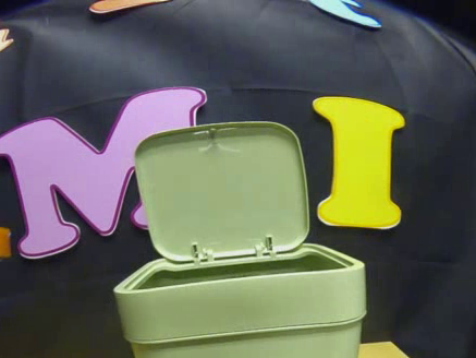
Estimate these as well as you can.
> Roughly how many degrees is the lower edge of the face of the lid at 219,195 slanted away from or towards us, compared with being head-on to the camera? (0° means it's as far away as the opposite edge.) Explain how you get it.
Normal (right, down, forward): (0.05, -0.12, -0.99)
Result: Towards by 4 degrees.
